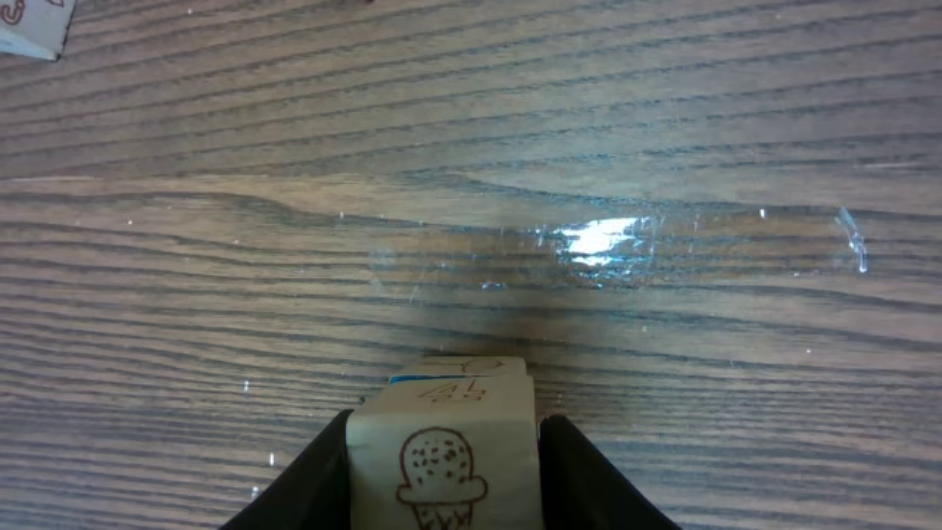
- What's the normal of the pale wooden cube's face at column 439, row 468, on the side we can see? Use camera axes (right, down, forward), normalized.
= (-0.04, 0.04, -1.00)
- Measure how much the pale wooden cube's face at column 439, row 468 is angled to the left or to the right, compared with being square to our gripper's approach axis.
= left by 3°
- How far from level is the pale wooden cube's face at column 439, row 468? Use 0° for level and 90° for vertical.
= 7°
